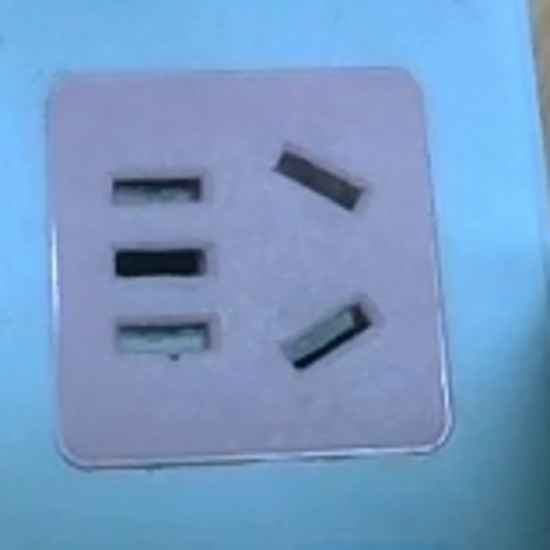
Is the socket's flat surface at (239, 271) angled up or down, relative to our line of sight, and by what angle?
Up by 8 degrees
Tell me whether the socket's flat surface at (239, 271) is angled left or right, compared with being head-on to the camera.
Right
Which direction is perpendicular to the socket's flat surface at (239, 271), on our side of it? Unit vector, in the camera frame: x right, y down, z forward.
[0.17, -0.14, -0.98]
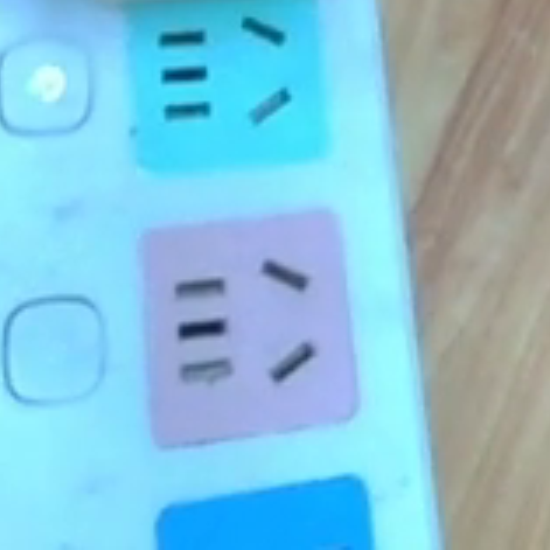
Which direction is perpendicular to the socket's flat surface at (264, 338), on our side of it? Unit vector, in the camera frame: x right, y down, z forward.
[0.13, -0.07, -0.99]
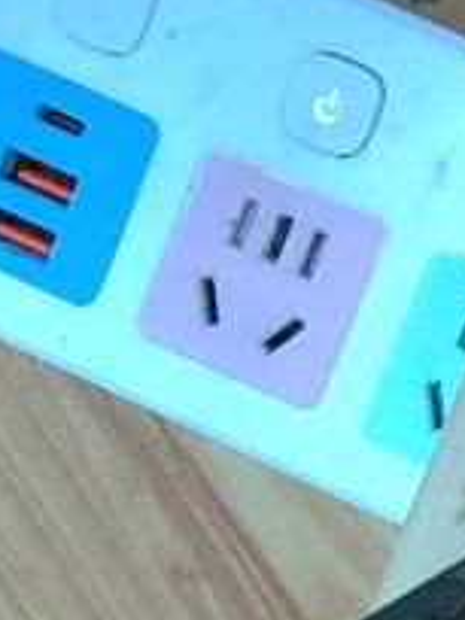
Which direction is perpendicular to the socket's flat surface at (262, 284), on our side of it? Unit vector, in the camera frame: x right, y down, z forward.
[-0.48, -0.03, -0.88]
